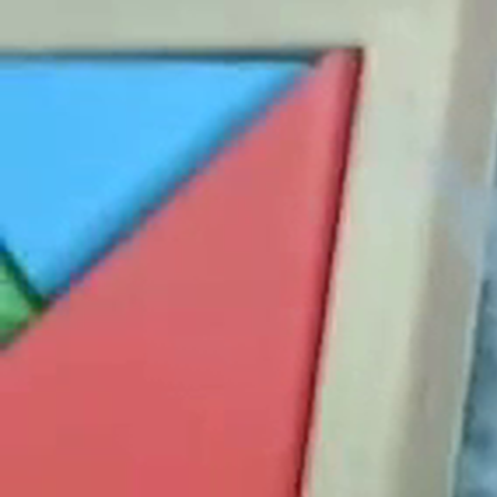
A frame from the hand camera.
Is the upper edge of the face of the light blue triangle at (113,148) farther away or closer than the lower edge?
farther away
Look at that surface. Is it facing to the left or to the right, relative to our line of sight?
to the left
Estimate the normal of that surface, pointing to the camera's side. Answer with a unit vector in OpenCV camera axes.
[-0.54, -0.45, -0.71]
